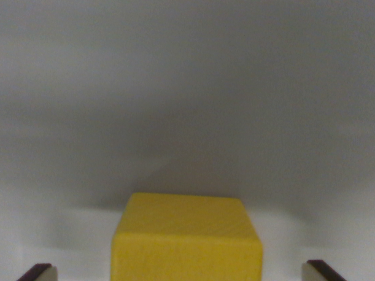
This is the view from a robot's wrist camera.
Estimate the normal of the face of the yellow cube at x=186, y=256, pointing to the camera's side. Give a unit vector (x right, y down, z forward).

(0.01, 0.08, -1.00)

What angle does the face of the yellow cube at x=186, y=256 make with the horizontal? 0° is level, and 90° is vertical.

3 degrees.

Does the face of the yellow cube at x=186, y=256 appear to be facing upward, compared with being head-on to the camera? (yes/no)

No.

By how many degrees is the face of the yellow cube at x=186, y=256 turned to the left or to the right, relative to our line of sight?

Right by 1 degree.

